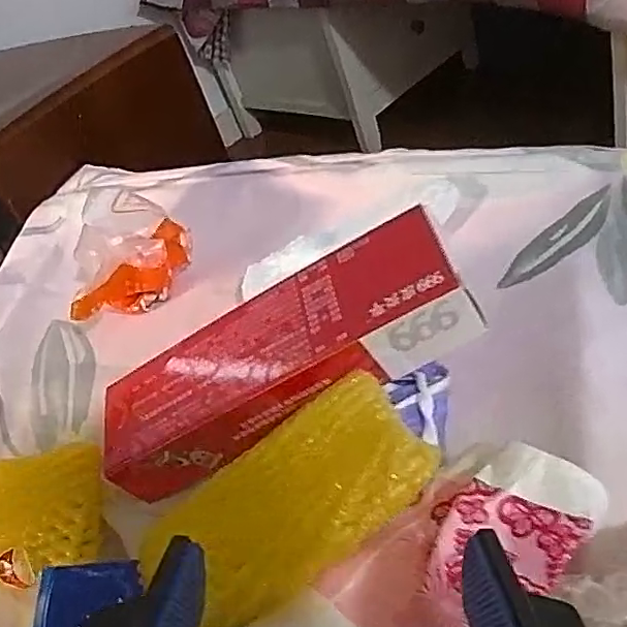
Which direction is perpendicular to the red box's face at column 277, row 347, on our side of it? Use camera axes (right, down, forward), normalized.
x=-0.50, y=-0.51, z=-0.70
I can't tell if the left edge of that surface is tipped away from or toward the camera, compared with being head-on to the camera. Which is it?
Away from the camera.
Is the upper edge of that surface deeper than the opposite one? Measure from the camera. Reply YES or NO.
YES
